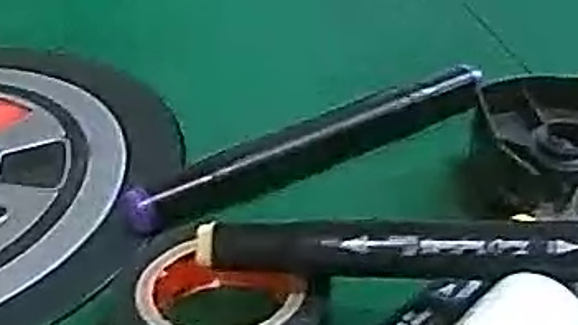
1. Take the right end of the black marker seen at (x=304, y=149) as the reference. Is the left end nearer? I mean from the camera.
Yes.
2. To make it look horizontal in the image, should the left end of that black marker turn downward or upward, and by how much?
Turn it up by 21°.
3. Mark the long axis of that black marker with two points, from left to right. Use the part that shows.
(x=125, y=218) and (x=481, y=80)
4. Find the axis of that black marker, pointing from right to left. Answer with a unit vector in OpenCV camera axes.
(-0.85, 0.33, -0.41)
